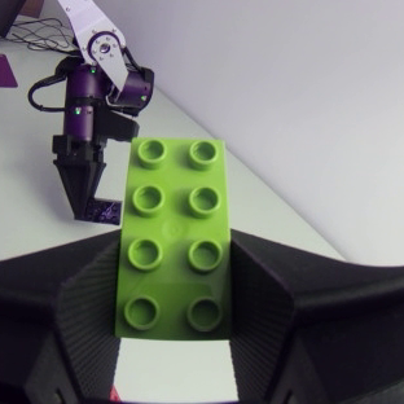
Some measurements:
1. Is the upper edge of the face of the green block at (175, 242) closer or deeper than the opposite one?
Deeper
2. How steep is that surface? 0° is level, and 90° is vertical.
39 degrees
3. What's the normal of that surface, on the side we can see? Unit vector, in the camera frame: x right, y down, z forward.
x=0.07, y=-0.32, z=-0.95
